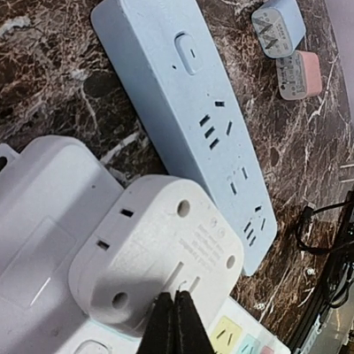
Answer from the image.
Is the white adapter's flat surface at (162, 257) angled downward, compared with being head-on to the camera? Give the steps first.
Normal (right, down, forward): (0.68, 0.10, -0.72)
Result: yes
